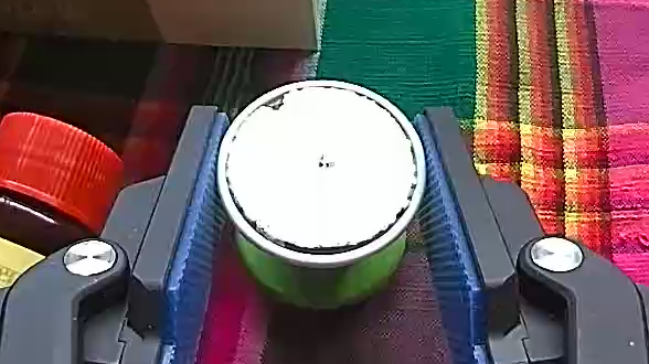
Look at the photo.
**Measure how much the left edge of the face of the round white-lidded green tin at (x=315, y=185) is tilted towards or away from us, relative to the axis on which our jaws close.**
away from us by 3°

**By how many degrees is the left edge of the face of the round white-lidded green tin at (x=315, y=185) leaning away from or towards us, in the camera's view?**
away from us by 3°

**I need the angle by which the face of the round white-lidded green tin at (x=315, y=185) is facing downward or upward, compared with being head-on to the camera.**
upward by 24°

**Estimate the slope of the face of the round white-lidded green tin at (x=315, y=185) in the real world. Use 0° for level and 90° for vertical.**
1°

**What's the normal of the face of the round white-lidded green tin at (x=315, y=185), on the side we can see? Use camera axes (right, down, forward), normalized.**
x=-0.04, y=-0.41, z=-0.91

